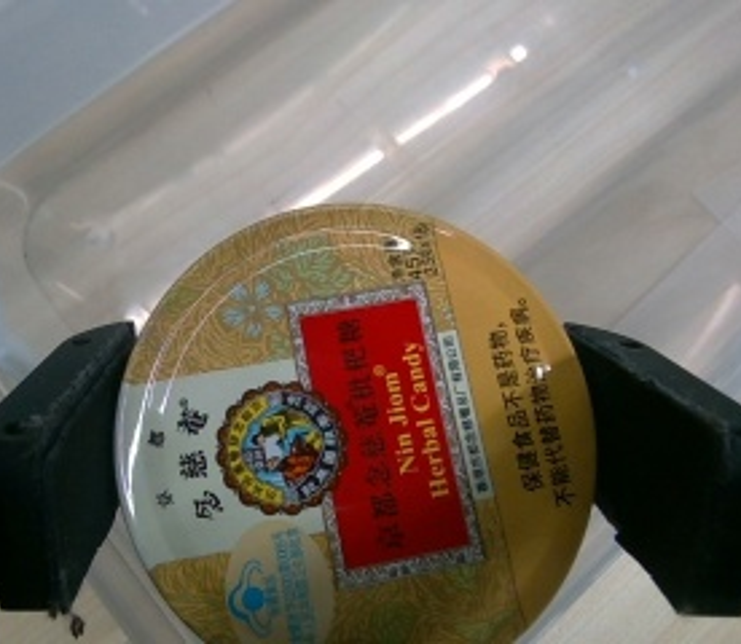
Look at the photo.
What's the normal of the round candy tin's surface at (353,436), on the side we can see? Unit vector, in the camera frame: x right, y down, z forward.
x=0.16, y=-0.11, z=-0.98
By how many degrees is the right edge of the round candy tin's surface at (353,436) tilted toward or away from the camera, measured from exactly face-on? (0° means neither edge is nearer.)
away by 7°
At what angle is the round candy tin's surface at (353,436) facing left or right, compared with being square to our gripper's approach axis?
right by 2°
